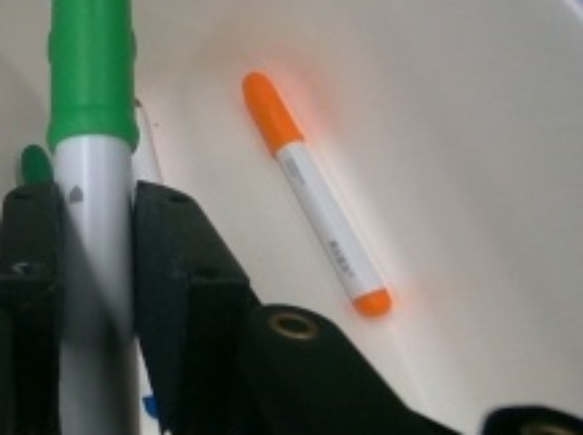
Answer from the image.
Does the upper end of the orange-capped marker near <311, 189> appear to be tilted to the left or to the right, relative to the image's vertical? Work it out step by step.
Ends: upper <248, 75>; lower <379, 314>
Result: left

